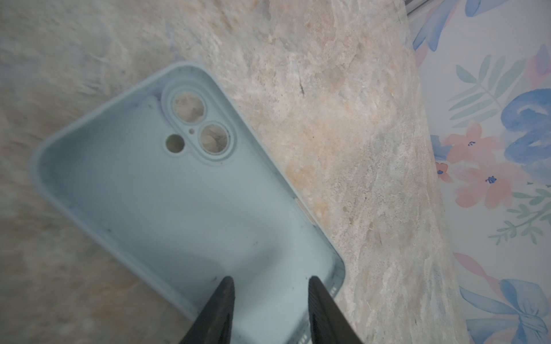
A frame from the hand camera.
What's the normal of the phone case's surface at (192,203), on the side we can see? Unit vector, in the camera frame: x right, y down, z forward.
(0.58, -0.11, -0.81)
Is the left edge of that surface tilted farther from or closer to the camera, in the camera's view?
closer
